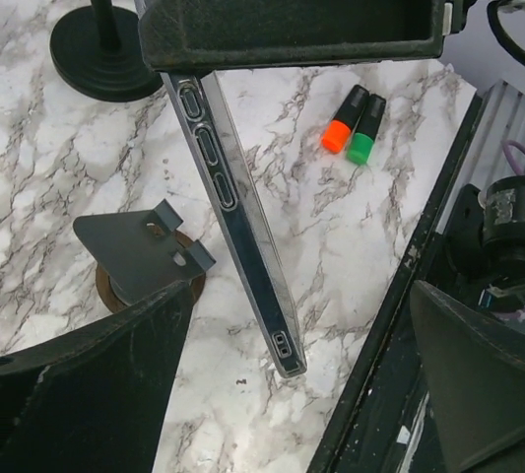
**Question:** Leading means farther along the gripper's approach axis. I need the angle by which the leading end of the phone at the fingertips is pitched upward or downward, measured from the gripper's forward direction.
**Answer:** 60° up

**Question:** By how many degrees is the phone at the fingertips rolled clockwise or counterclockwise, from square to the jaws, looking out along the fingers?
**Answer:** 18° CCW

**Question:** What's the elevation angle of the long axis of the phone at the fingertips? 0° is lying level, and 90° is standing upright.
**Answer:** 28°

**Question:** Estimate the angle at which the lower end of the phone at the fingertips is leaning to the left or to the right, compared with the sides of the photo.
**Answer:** 20° right

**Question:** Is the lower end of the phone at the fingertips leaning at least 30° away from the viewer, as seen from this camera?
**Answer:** nope

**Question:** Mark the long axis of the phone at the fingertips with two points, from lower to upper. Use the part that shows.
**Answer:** (297, 375) and (186, 67)

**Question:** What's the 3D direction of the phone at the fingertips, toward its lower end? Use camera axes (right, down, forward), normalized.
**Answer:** x=0.31, y=0.91, z=0.27

